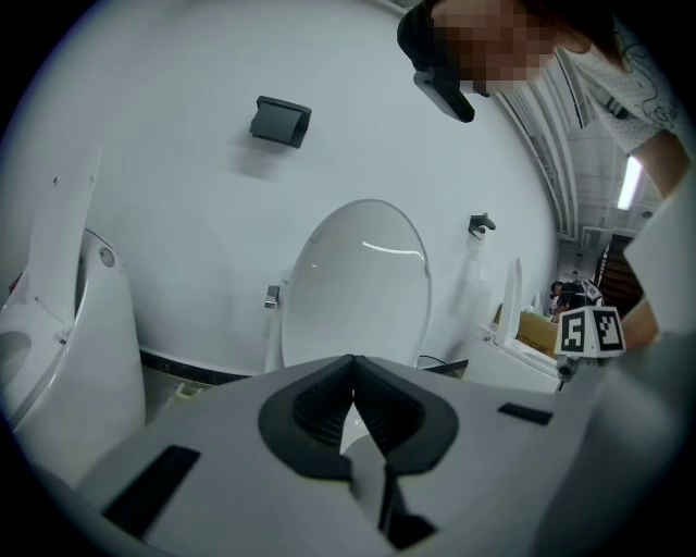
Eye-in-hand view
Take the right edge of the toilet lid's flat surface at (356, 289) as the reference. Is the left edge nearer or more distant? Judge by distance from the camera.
nearer
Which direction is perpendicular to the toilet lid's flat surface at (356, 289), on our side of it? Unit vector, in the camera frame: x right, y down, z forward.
(0.36, 0.04, -0.93)
